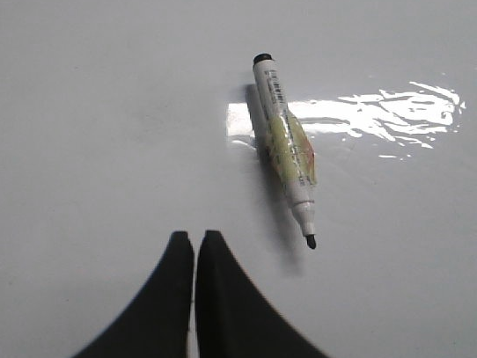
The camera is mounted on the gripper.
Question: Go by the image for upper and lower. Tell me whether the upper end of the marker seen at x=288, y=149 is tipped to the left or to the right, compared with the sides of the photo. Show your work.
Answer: Ends: upper x=261, y=53; lower x=315, y=248
Result: Left.

